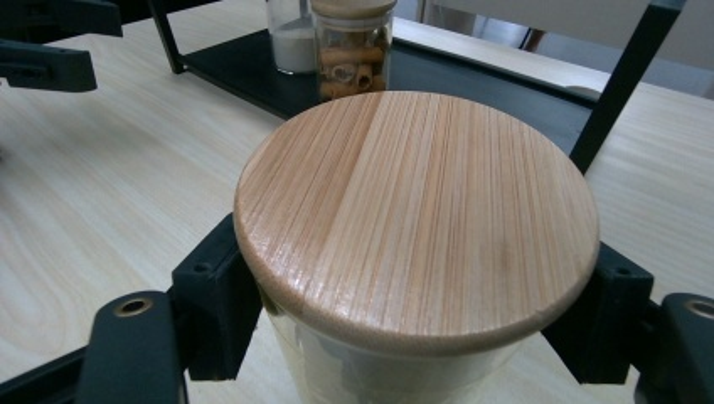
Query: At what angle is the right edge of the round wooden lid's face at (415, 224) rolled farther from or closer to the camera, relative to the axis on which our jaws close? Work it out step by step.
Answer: Normal (right, down, forward): (0.01, -0.71, -0.71)
Line between the fingertips: (1.00, 0.01, 0.01)
Result: 0 degrees
